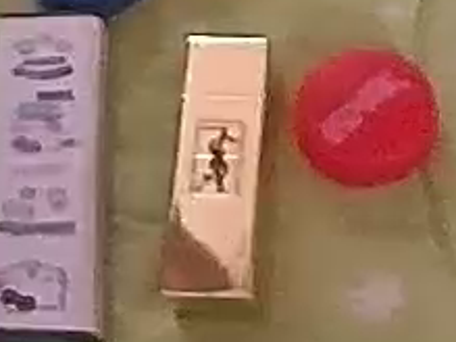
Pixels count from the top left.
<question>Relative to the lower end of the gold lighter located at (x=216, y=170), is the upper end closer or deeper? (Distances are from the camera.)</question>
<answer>Deeper.</answer>
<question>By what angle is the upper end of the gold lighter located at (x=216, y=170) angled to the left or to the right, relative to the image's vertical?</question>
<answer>To the right by 4 degrees.</answer>
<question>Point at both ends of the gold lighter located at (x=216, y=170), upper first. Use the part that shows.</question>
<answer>(x=226, y=35) and (x=207, y=303)</answer>
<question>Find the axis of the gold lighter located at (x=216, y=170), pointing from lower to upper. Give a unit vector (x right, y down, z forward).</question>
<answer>[0.07, -0.96, 0.27]</answer>
